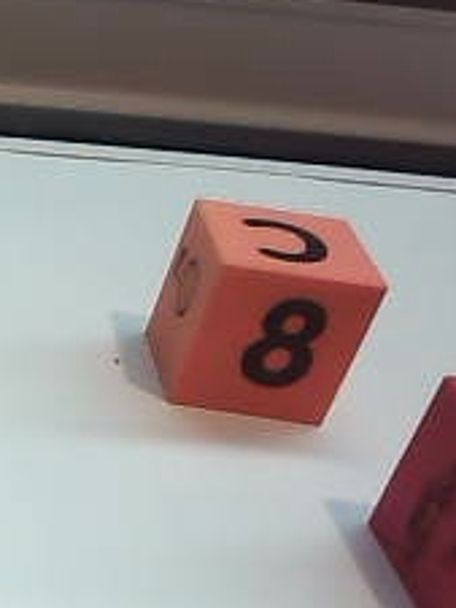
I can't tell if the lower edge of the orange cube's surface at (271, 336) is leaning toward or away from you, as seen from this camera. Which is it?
away
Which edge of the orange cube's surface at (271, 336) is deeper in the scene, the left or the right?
right
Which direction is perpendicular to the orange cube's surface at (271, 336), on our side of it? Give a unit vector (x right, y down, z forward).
[0.21, 0.45, -0.87]
